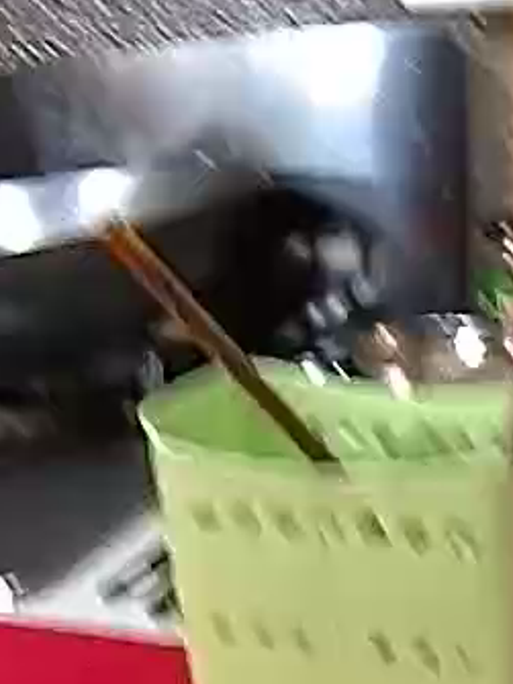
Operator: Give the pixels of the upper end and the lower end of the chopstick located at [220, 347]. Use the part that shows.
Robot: [108, 224] and [333, 470]
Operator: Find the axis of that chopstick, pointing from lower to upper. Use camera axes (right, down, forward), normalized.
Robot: x=-0.63, y=-0.70, z=-0.35
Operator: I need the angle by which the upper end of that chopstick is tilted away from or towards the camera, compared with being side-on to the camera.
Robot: 20 deg towards.
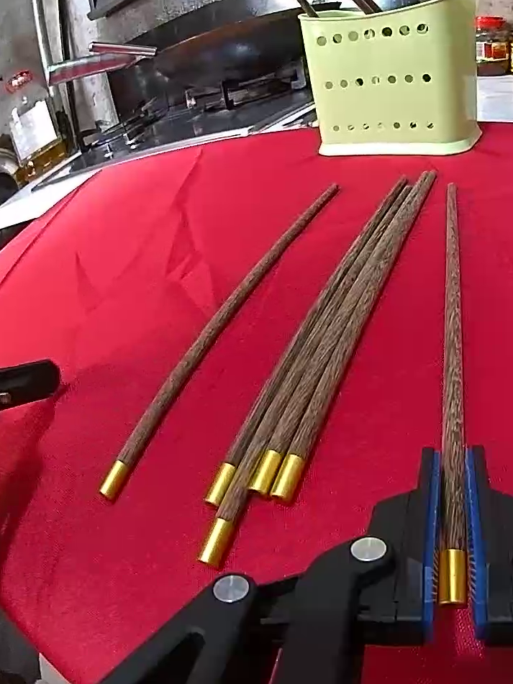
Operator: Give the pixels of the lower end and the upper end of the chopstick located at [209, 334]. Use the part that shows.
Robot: [105, 498] and [336, 185]
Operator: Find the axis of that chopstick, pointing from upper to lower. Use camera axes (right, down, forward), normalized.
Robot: x=-0.46, y=0.68, z=-0.57
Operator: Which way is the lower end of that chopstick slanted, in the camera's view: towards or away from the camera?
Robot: Towards.
